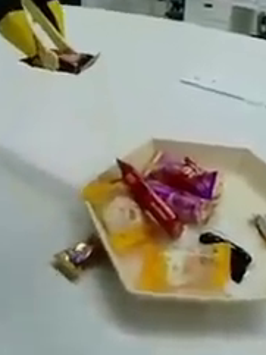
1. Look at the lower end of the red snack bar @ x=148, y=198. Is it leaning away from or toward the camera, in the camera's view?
Toward the camera.
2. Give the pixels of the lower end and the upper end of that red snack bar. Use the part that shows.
x=180, y=235 and x=117, y=161
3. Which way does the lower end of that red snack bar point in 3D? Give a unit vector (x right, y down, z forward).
x=0.59, y=0.70, z=-0.40
